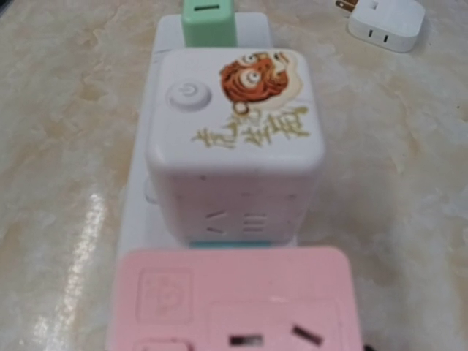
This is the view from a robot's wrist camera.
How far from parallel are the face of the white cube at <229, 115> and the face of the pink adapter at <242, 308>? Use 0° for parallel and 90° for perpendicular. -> 0°
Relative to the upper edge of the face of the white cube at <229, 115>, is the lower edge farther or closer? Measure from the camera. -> Closer
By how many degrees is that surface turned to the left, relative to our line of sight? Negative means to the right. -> 0
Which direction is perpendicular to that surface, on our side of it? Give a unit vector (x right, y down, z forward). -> (0.01, -0.55, -0.84)
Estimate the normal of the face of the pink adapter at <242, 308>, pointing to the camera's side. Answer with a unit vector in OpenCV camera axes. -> (0.01, -0.55, -0.83)
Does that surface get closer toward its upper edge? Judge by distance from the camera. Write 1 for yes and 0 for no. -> 0
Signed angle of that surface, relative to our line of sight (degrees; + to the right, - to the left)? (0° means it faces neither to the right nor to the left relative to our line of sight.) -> 2
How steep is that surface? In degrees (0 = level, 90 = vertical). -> 2°
